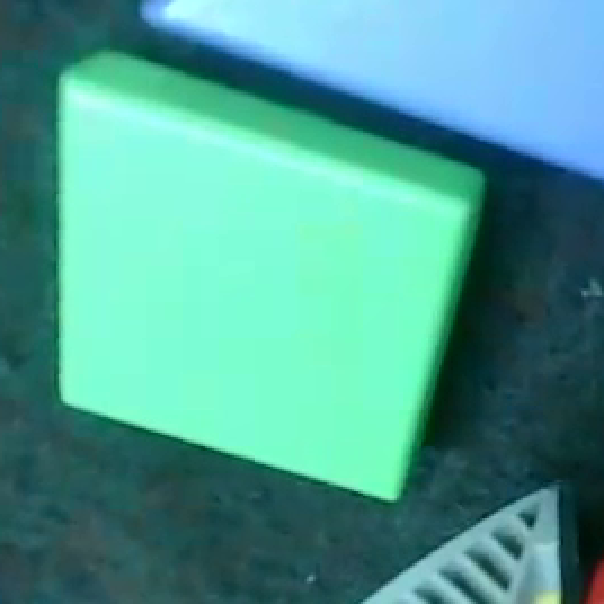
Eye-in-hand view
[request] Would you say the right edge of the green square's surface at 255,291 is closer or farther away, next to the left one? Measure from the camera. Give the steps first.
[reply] Normal (right, down, forward): (-0.33, 0.49, -0.80)
Result: Closer
